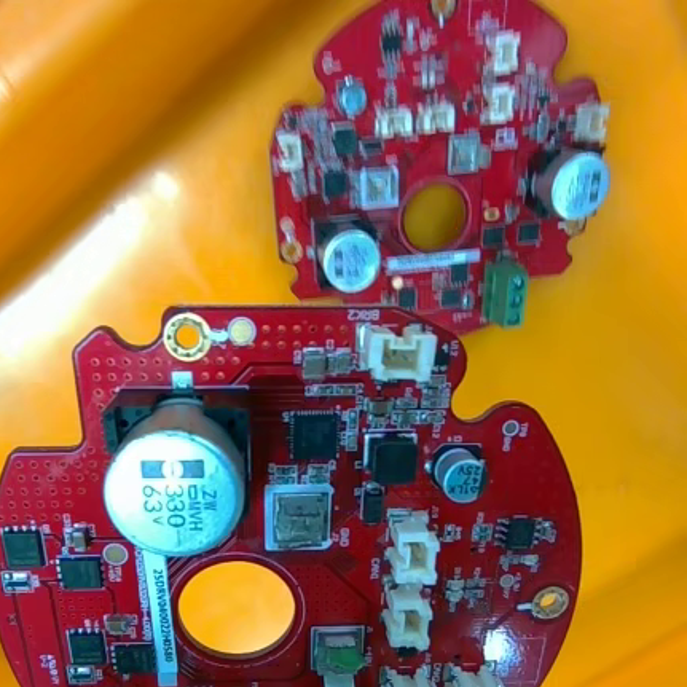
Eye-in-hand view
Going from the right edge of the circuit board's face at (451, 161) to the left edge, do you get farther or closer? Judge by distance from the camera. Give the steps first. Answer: Normal (right, down, forward): (0.15, 0.35, -0.93)
Result: closer
